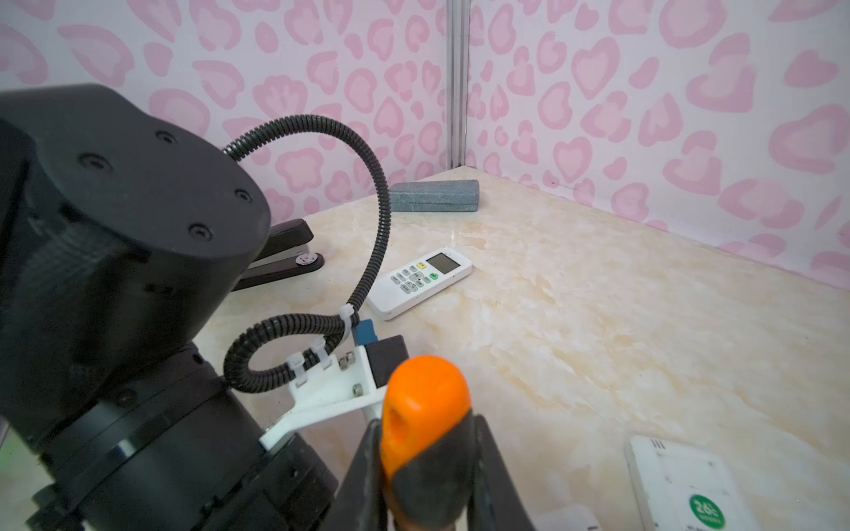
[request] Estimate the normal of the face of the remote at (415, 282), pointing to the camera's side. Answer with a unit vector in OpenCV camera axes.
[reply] [-0.02, -0.81, -0.58]
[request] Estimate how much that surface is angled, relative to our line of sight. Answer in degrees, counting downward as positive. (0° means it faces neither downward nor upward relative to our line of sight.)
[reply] -52
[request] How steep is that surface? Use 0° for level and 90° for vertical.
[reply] 2°.
